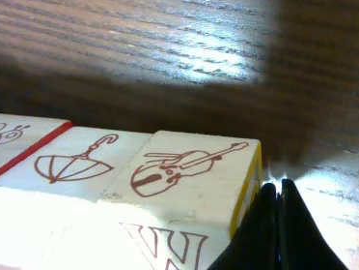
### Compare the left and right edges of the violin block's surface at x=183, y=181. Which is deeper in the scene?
The left edge

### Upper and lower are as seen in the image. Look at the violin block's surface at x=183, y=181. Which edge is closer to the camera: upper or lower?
The lower edge

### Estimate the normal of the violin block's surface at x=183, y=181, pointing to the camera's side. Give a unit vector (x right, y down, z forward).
x=-0.16, y=-0.81, z=-0.57

